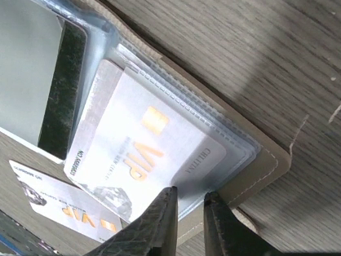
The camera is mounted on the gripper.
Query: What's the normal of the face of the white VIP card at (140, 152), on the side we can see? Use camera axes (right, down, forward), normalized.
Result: x=-0.45, y=0.57, z=-0.69
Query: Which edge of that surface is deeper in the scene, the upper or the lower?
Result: lower
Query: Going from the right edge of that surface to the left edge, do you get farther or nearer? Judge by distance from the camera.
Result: farther
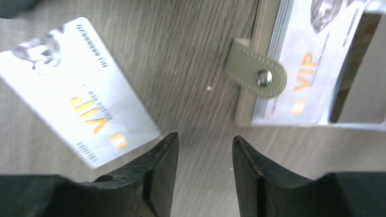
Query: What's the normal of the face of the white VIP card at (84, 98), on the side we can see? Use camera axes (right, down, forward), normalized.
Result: x=0.19, y=0.41, z=-0.89
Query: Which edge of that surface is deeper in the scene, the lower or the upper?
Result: lower
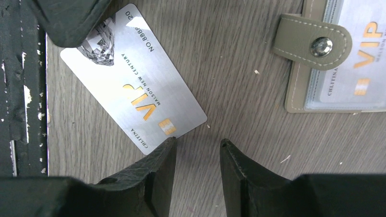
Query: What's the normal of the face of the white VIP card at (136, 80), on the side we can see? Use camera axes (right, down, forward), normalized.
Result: x=0.06, y=0.34, z=-0.94
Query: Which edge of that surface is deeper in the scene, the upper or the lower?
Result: lower
